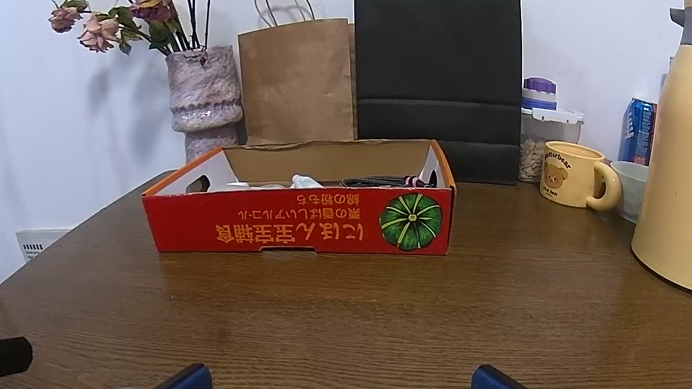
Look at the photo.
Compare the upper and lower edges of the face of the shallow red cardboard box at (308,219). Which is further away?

the lower edge

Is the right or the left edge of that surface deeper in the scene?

the left edge

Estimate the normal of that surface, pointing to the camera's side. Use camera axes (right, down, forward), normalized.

x=-0.12, y=0.38, z=-0.92

